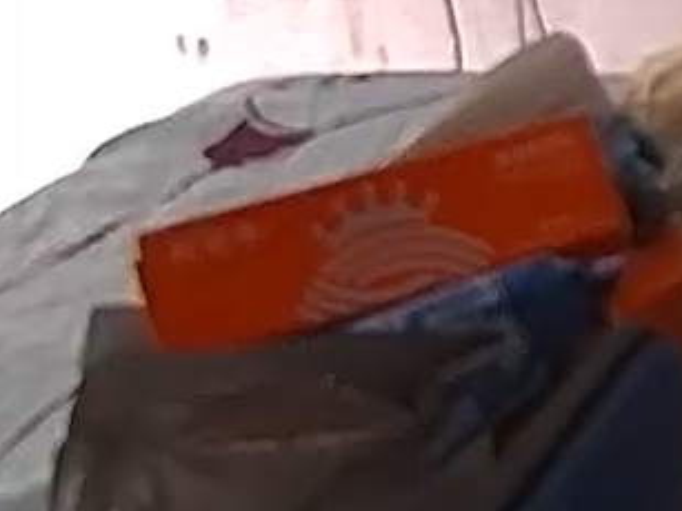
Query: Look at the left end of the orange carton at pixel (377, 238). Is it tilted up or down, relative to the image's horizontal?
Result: Down
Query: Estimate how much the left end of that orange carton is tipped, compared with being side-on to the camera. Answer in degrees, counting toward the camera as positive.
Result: 5
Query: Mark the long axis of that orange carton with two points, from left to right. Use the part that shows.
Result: (146, 315) and (612, 161)
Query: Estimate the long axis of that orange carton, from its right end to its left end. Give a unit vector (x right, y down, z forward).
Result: (-0.95, 0.31, -0.06)
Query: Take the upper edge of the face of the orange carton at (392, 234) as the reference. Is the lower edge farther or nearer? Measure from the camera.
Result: Nearer
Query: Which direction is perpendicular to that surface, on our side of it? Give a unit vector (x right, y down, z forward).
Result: (-0.03, -0.28, -0.96)
